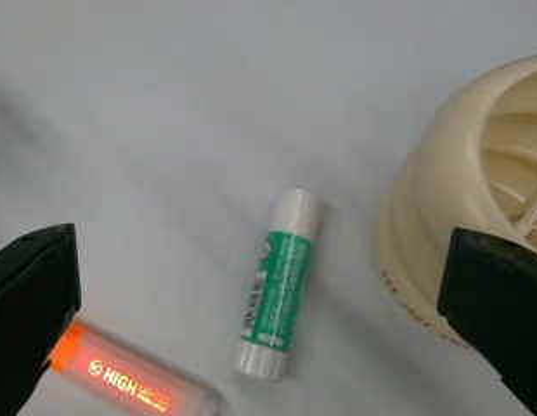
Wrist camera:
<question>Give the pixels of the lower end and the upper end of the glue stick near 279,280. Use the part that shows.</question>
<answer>255,376 and 302,189</answer>
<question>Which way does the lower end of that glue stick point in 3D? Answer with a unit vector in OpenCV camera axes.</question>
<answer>[-0.25, 0.90, -0.35]</answer>
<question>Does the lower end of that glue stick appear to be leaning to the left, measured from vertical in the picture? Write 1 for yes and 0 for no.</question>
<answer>1</answer>
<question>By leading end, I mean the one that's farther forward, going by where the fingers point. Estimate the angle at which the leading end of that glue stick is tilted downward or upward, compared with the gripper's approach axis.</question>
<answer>53 deg upward</answer>
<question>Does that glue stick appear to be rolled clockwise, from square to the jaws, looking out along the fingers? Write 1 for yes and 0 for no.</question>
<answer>1</answer>
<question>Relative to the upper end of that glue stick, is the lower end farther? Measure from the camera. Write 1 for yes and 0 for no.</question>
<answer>0</answer>
